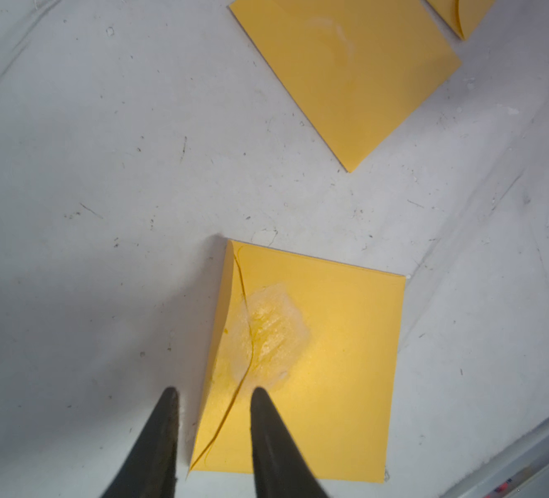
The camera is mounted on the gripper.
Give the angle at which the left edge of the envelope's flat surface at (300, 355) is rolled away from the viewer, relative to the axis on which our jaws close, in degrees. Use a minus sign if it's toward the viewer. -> -11
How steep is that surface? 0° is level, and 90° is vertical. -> 1 deg
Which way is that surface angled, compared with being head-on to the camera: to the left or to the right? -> right
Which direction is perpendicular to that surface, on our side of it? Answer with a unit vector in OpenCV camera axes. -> x=0.37, y=-0.02, z=-0.93
